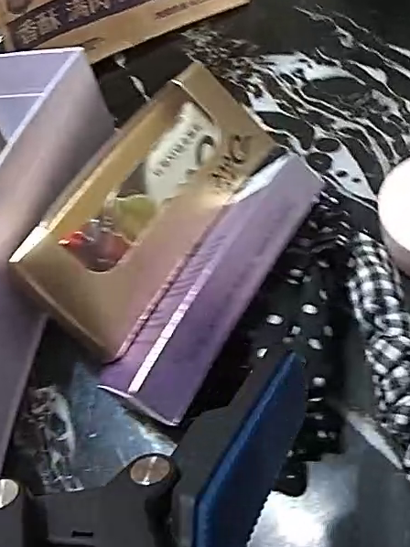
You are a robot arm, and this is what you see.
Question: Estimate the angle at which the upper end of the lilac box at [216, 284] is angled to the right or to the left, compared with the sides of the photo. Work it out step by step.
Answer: Ends: upper [301, 159]; lower [139, 413]
Result: 32° to the right

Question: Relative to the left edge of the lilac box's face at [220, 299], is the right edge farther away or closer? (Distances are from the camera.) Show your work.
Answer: Normal (right, down, forward): (0.32, -0.16, -0.93)
Result: farther away

